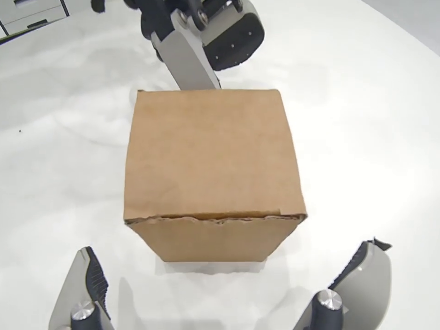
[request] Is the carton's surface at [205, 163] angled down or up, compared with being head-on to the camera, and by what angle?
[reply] 41° up
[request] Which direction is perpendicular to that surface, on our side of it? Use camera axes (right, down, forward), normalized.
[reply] [0.01, -0.65, -0.76]
